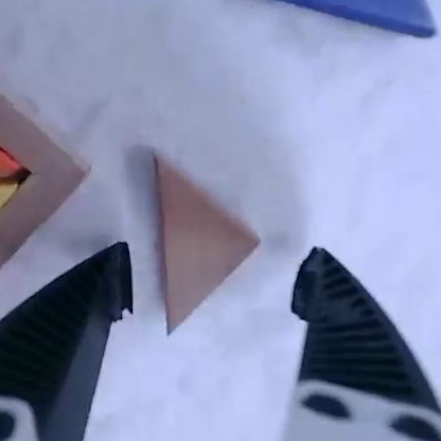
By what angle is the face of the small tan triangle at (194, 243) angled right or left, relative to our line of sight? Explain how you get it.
Normal (right, down, forward): x=0.19, y=0.38, z=-0.91
Result: 9° right.
